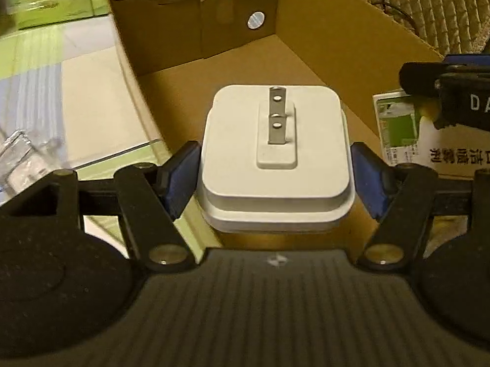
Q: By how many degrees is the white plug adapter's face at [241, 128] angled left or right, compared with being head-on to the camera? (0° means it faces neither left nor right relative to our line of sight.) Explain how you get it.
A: Normal (right, down, forward): (-0.08, -0.49, -0.87)
Result: 6° left
